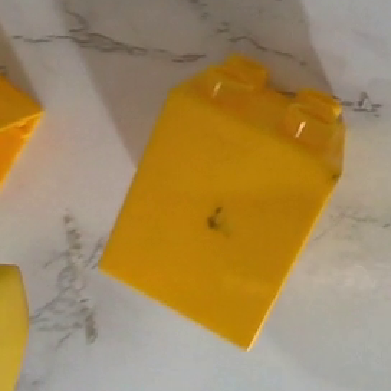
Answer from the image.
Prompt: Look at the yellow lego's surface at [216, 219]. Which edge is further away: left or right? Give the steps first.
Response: Normal (right, down, forward): [-0.29, 0.34, -0.89]
Result: the left edge

